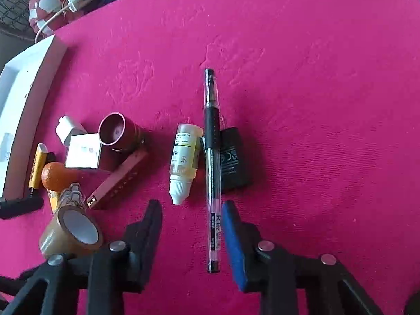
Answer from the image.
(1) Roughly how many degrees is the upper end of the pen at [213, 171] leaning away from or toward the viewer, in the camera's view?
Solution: 11° away.
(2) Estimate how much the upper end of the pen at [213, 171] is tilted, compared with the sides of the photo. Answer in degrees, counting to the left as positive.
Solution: 1
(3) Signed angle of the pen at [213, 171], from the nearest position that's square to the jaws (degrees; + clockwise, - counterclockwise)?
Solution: -1
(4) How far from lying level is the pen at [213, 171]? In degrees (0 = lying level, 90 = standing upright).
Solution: 1°.
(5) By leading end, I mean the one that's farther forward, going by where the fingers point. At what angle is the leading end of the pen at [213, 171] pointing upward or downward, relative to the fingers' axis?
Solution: 61° up.
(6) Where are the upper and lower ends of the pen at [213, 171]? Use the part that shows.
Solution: [209, 68] and [214, 273]
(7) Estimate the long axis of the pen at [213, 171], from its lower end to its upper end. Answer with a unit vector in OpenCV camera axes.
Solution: x=-0.03, y=-0.98, z=0.21
